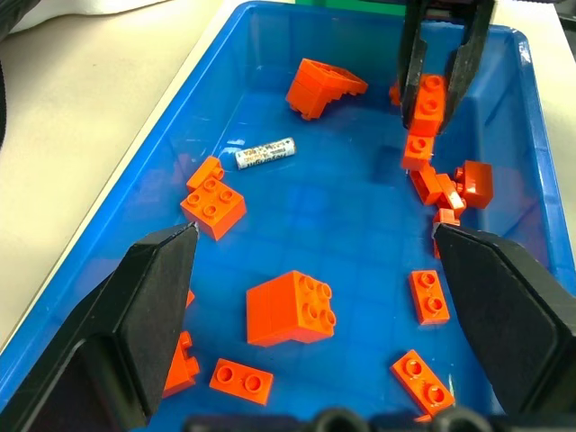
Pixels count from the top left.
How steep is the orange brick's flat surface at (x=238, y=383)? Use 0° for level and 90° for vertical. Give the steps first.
Normal (right, down, forward): [0.00, -0.46, -0.89]
Up: [-0.04, -0.56, -0.83]
Result: 7°.
